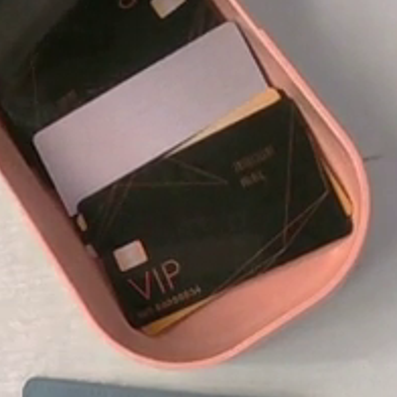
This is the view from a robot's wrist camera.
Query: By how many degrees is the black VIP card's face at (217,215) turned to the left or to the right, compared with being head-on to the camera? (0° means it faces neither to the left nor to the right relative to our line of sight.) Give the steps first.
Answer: Normal (right, down, forward): x=-0.15, y=-0.13, z=-0.98
Result: To the left by 8 degrees.
